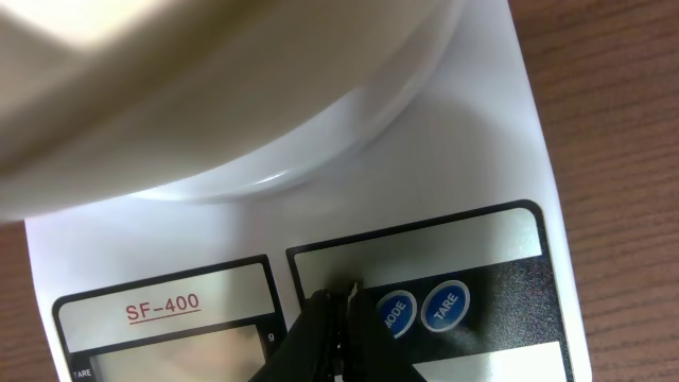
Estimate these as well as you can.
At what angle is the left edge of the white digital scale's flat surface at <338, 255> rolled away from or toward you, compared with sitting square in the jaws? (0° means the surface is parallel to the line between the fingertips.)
5 degrees away

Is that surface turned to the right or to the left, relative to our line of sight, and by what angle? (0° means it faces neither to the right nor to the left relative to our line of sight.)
6 degrees left

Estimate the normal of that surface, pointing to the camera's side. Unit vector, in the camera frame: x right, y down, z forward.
x=-0.09, y=0.05, z=-0.99

